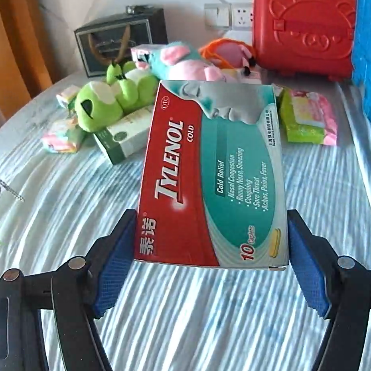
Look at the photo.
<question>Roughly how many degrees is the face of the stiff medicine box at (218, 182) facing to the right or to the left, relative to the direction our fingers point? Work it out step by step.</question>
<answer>Normal (right, down, forward): (-0.08, -0.29, -0.95)
Fingers: (0.10, -0.40, 0.91)
Result: right by 1°</answer>
